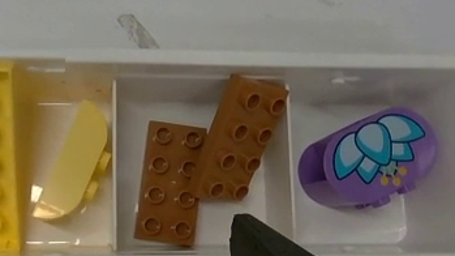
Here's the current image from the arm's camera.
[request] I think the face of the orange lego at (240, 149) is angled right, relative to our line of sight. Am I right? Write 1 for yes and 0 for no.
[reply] 1
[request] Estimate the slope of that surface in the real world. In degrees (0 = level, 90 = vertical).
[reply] 36°.
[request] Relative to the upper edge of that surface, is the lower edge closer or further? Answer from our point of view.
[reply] Further.
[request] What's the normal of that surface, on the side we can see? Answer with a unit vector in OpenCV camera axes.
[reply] [0.45, 0.37, -0.81]
